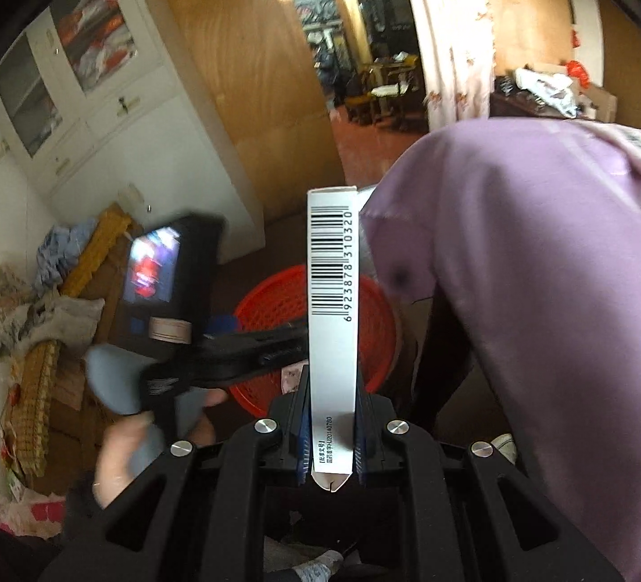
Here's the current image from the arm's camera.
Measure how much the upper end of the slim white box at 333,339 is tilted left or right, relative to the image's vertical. 0°
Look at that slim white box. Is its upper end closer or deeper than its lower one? closer
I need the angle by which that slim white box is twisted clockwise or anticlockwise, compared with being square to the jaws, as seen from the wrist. 0°
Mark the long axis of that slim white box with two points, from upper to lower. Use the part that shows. 332,186 and 333,490
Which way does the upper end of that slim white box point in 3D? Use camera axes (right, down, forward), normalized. (-0.01, -1.00, -0.09)
